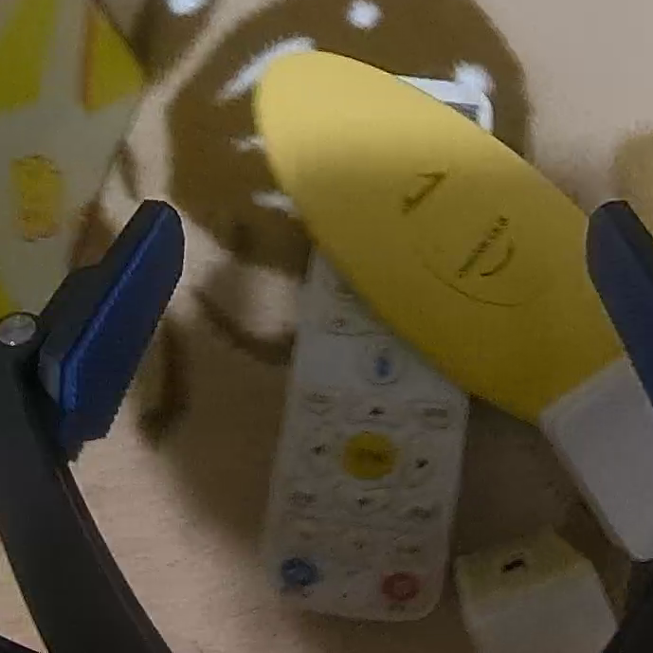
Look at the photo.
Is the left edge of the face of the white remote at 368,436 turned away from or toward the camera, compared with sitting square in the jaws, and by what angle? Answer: Away from the camera by 3 degrees.
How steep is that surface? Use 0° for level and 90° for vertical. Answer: 7 degrees.
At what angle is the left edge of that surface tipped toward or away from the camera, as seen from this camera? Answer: Away from the camera by 5 degrees.
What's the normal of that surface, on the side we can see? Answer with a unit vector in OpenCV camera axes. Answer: x=-0.14, y=-0.12, z=-0.98
